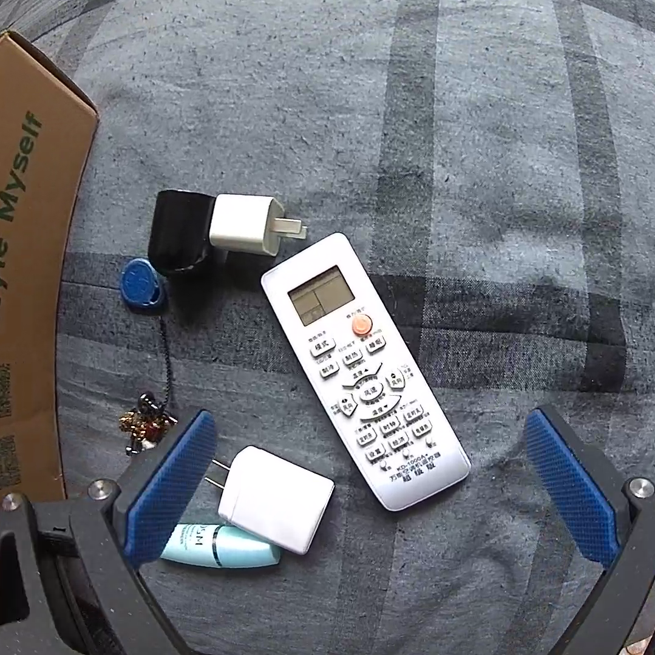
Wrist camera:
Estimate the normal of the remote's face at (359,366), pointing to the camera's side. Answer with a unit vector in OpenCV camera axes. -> x=-0.17, y=-0.07, z=-0.98
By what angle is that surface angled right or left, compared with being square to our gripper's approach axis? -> 3 degrees left
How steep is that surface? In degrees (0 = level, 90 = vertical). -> 4 degrees
